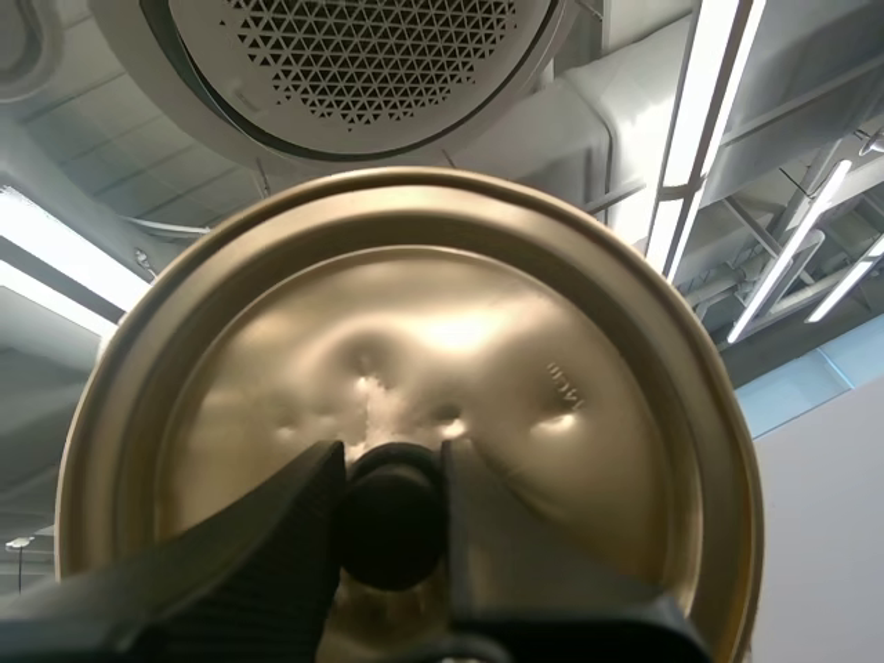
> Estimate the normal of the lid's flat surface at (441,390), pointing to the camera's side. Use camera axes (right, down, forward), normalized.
(-0.08, -0.11, -0.99)
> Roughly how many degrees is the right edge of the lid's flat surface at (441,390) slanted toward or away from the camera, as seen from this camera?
5° toward
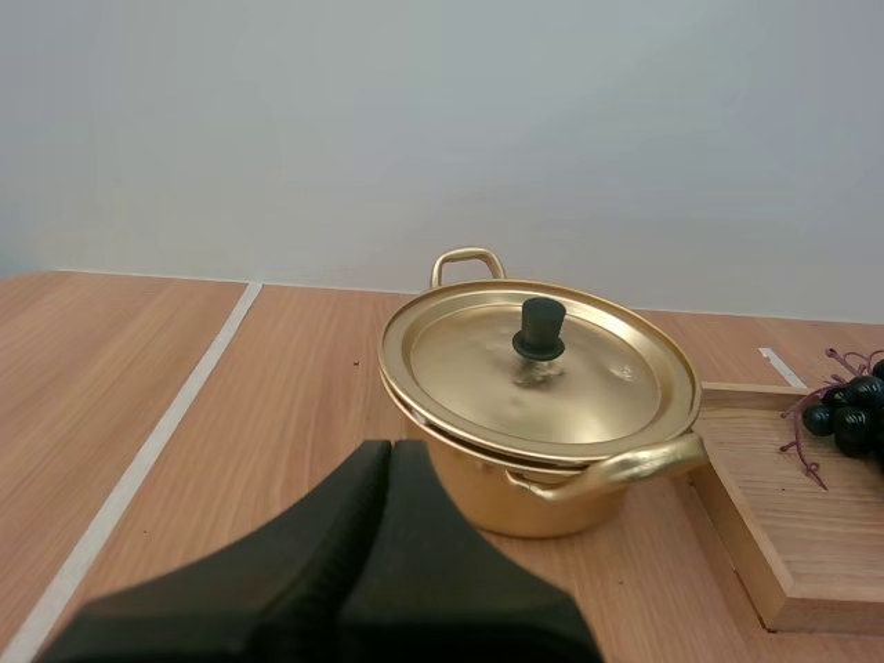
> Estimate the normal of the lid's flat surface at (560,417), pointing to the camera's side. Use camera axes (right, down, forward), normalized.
(0.07, -0.86, -0.51)
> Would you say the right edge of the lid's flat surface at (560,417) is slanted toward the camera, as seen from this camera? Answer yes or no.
no
